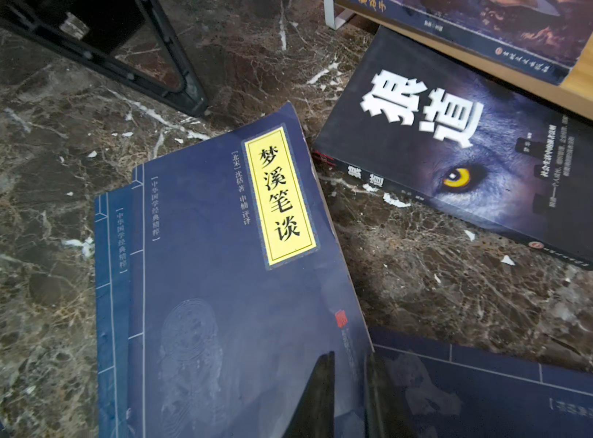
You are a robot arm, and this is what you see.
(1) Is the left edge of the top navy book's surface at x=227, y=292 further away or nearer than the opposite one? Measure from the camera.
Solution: Further away
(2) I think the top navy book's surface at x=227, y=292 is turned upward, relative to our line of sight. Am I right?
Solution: Yep
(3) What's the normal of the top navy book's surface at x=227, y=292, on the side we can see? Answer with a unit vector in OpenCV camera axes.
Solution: (-0.31, -0.39, -0.87)
